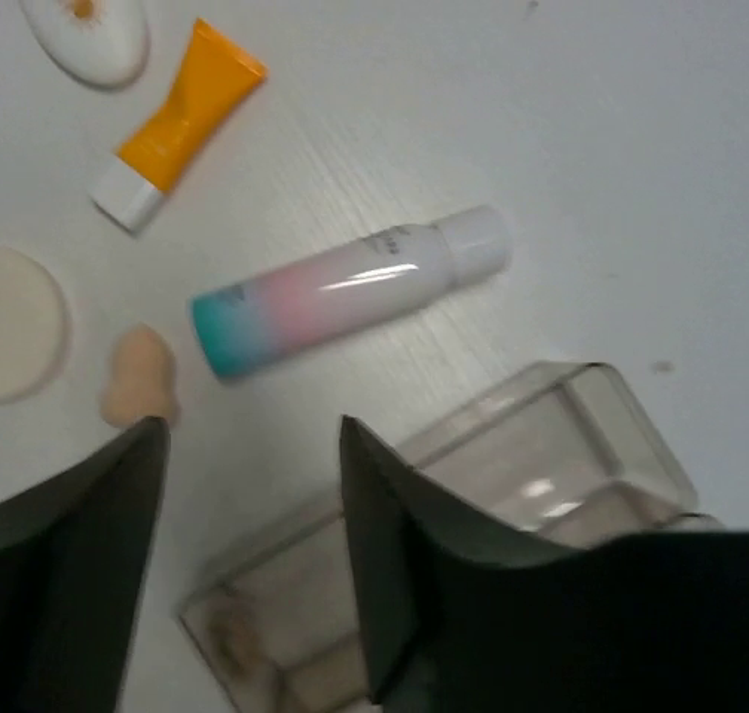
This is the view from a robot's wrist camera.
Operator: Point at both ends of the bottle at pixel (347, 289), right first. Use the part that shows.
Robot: (506, 230) and (201, 343)
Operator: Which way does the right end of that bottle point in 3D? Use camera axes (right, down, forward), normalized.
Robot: x=0.93, y=-0.34, z=0.10
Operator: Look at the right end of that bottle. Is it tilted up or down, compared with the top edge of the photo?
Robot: up
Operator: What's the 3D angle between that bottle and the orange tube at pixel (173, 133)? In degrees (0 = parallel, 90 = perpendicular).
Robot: 34 degrees
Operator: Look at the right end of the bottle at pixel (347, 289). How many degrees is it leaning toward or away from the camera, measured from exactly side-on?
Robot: away by 6 degrees
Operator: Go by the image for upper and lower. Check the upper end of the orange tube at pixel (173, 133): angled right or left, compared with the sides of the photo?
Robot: right
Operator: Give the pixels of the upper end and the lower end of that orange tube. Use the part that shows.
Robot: (237, 42) and (114, 219)
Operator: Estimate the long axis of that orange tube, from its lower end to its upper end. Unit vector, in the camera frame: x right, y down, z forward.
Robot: x=0.58, y=-0.81, z=0.05
